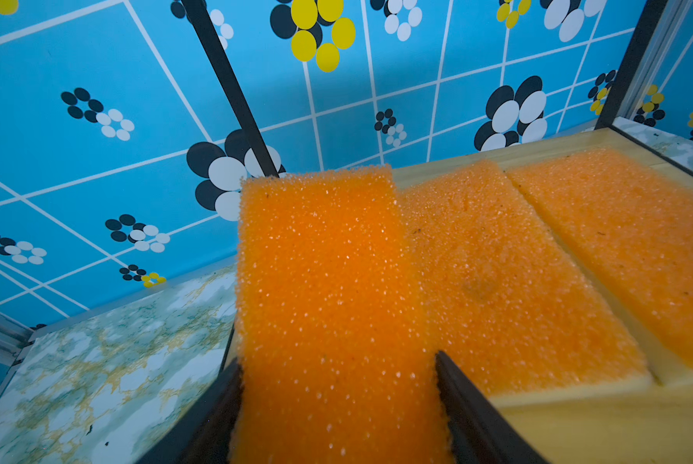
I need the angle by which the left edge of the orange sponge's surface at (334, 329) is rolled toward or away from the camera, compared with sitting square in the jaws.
1 deg toward.

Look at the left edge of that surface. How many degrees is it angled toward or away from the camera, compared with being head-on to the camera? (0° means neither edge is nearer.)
0 deg.

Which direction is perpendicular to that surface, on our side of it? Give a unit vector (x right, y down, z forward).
x=0.05, y=-0.43, z=-0.90

